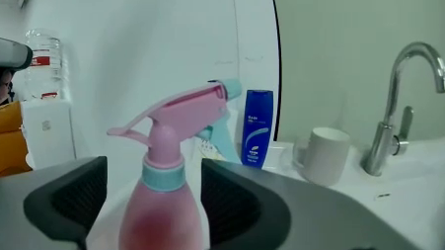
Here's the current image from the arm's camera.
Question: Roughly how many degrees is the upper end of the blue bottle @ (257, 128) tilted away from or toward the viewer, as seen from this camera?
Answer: 19 deg toward the viewer

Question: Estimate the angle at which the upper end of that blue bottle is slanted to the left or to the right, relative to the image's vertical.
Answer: 7 deg to the right

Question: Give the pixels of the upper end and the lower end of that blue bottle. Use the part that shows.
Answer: (260, 90) and (251, 166)

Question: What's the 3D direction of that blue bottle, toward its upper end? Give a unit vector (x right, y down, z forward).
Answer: x=0.07, y=-0.95, z=-0.31

